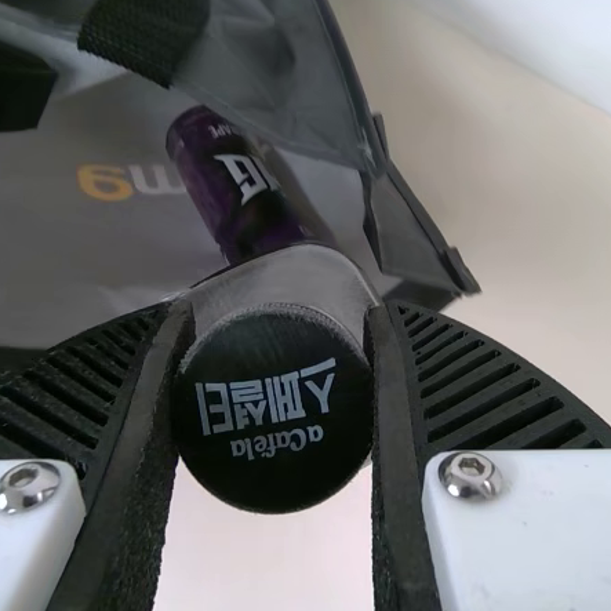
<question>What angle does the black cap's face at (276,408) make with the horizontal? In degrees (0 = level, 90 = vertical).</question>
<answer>21°</answer>
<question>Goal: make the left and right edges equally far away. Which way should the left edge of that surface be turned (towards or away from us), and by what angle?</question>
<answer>Turn it towards us by 3°</answer>
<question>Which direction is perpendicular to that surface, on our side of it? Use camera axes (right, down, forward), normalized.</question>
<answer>x=-0.01, y=0.06, z=-1.00</answer>
